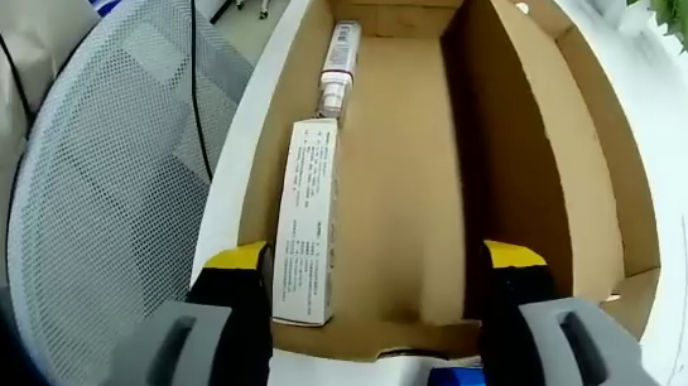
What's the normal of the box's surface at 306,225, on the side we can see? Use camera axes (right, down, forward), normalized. (-0.12, -0.31, -0.94)
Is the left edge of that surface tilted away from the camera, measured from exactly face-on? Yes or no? yes
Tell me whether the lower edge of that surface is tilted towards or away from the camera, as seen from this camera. towards
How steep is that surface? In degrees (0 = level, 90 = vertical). 1 degree
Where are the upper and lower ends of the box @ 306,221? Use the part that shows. 316,117 and 302,324
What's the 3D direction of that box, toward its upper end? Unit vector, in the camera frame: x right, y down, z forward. (0.04, -0.95, 0.30)
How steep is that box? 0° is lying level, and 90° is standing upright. 1 degree
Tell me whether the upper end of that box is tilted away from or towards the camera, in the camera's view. away
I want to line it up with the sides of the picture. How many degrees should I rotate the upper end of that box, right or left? turn it left by 4 degrees
